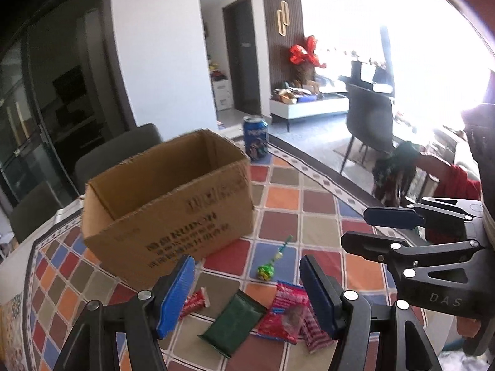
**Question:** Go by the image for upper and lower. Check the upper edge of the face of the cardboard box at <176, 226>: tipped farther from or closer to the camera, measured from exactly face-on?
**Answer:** Closer to the camera

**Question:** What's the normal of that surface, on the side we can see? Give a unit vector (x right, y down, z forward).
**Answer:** (0.55, 0.51, -0.66)

